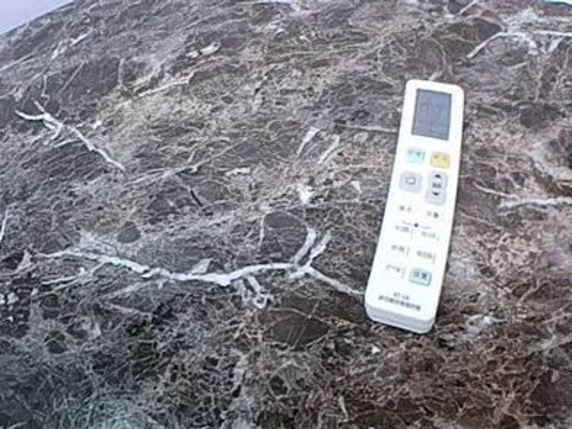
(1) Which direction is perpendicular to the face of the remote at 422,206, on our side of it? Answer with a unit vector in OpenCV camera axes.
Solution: (-0.21, -0.53, -0.82)
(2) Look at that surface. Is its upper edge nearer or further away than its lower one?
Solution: further away
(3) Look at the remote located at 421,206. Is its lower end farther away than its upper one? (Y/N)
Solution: N
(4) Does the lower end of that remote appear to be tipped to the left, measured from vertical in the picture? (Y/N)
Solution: Y
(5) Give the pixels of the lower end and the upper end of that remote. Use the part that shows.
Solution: 397,328 and 433,81
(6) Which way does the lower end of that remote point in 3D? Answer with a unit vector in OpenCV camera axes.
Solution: (-0.27, 0.84, -0.48)
